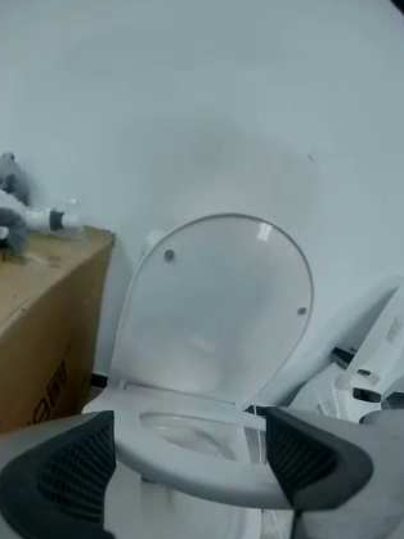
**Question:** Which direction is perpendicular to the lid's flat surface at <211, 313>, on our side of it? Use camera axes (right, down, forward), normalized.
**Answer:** [0.14, 0.24, -0.96]

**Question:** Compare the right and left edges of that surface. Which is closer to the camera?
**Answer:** The left edge.

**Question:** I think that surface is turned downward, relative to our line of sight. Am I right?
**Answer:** Yes.

